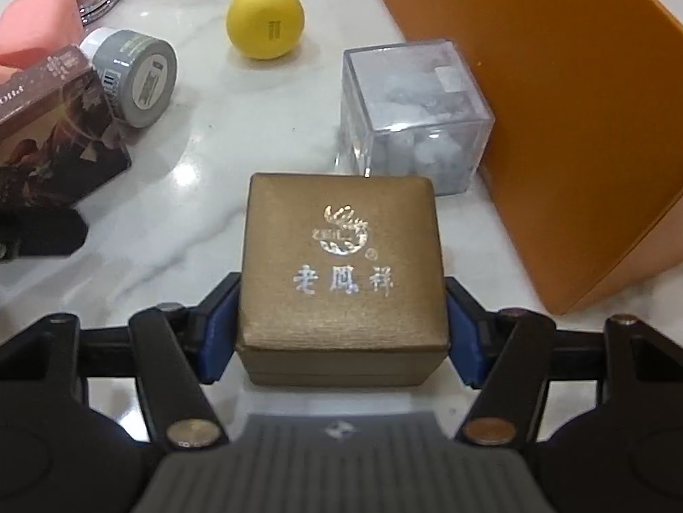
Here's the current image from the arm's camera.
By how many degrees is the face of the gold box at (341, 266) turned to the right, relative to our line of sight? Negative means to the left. 3
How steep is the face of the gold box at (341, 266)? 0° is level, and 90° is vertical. 4 deg
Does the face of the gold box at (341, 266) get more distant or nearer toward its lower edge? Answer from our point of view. nearer
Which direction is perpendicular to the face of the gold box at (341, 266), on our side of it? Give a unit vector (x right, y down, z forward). x=0.05, y=-0.41, z=-0.91
